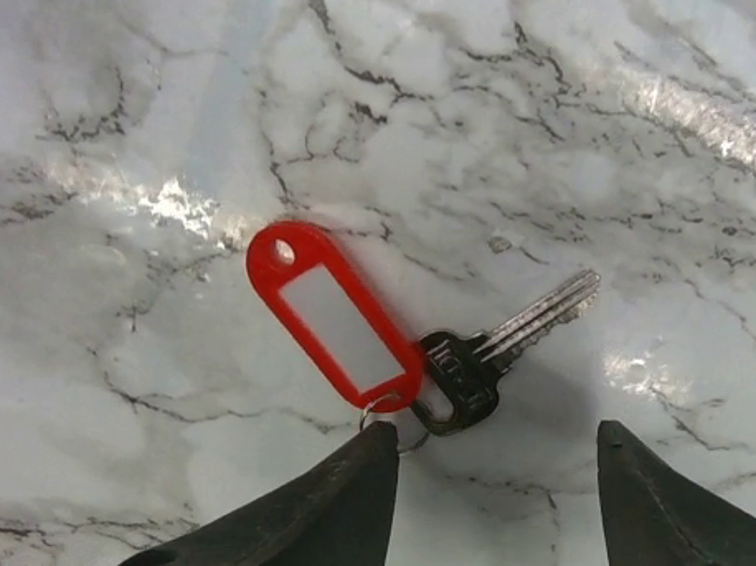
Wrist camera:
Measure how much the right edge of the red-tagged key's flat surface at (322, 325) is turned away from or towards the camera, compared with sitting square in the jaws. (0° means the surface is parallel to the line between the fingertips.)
Away by 8°.
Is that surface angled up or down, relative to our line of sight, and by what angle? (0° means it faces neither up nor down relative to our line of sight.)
Down by 20°.
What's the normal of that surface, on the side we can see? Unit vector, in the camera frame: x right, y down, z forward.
(-0.06, 0.28, -0.96)
